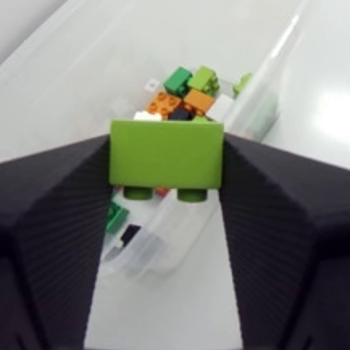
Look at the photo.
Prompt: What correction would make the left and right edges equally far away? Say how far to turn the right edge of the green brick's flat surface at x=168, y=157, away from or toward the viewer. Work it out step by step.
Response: Normal (right, down, forward): (0.00, 0.21, -0.98)
Result: Turn it away from the viewer by 1°.

